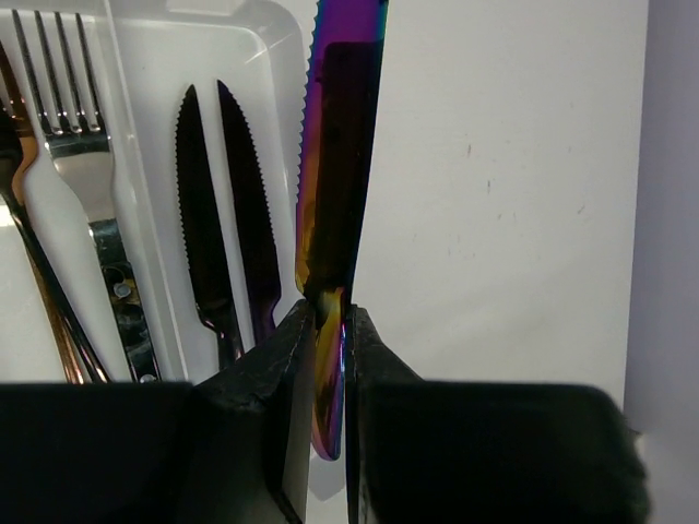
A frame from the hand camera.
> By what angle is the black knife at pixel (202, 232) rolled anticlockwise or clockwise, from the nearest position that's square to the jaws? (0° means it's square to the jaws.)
7 degrees anticlockwise
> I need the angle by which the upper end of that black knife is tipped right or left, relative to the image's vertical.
10 degrees left
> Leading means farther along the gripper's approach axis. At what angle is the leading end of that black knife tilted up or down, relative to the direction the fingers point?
52 degrees up
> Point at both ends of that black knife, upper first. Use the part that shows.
(178, 86) and (226, 367)
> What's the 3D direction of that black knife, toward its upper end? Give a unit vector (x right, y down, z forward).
[-0.10, -0.97, -0.21]
